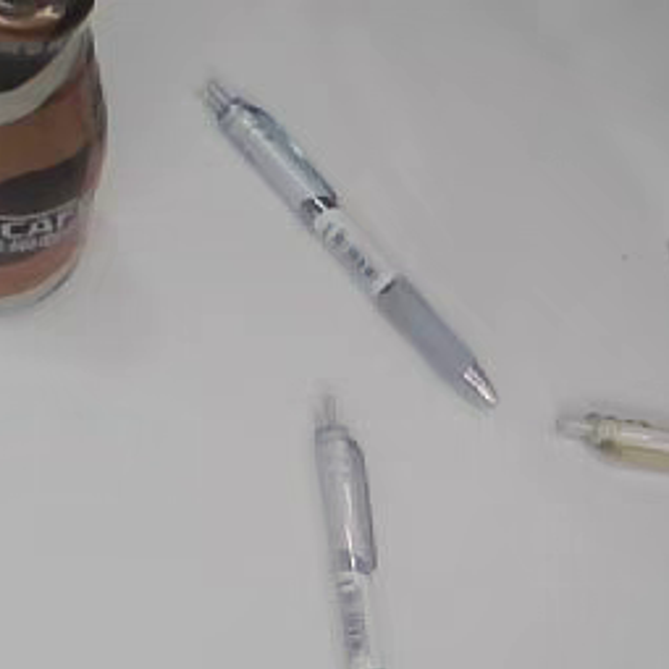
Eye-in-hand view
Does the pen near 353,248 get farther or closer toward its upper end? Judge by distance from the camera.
farther
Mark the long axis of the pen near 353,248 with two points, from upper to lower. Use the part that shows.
211,81 and 490,406
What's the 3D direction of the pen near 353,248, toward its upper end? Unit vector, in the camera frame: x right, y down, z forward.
[-0.65, -0.75, 0.11]
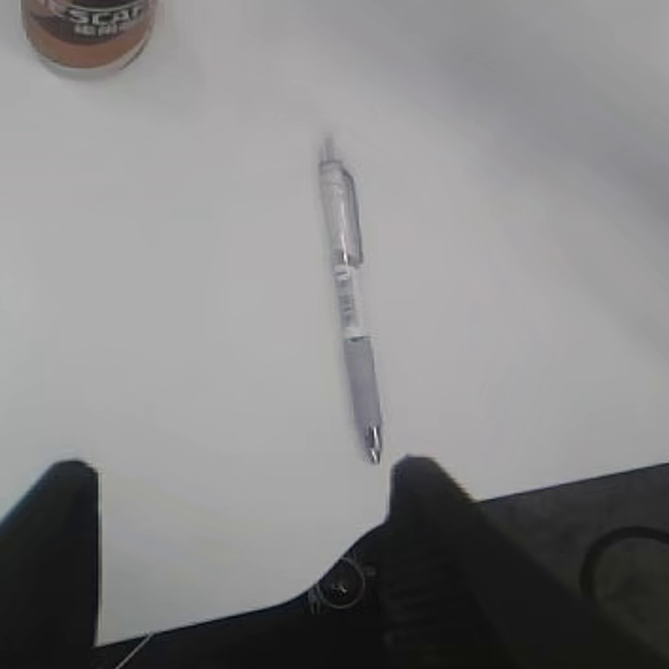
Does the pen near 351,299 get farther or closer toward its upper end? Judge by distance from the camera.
farther
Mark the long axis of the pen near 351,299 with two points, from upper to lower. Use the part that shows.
331,138 and 372,462
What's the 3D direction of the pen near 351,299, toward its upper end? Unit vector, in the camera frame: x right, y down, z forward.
[-0.11, -0.99, 0.13]
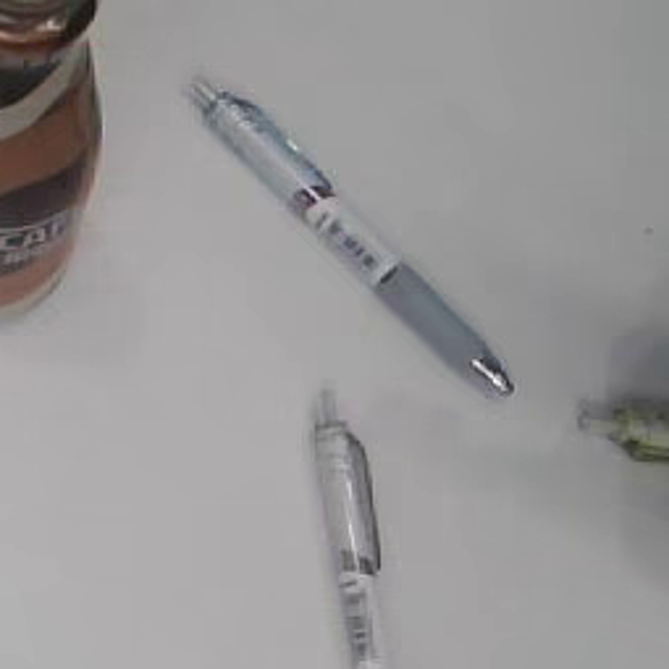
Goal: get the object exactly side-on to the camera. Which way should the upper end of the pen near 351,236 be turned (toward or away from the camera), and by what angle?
turn it 7 degrees toward the camera
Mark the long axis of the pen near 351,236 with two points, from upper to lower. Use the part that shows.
196,78 and 509,395
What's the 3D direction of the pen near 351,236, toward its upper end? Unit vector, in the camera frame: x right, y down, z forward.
[-0.68, -0.73, 0.08]
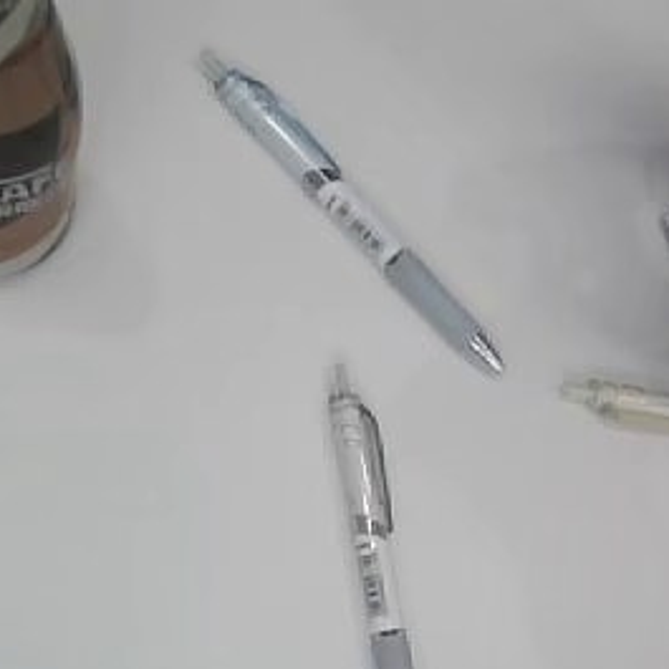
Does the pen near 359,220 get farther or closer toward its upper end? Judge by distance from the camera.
farther
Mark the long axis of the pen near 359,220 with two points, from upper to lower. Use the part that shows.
205,49 and 498,374
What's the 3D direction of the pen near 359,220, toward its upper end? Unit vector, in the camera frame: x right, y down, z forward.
[-0.67, -0.73, 0.12]
